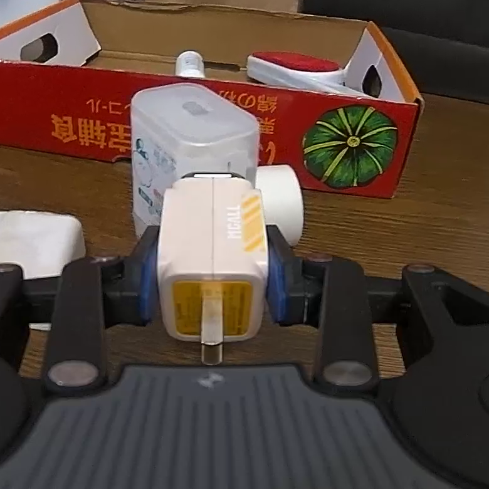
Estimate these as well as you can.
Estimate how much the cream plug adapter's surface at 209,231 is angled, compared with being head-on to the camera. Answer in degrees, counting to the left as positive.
-2

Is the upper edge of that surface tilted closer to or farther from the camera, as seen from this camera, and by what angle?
farther by 43°

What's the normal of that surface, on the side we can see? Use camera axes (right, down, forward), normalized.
x=0.07, y=-0.67, z=-0.74

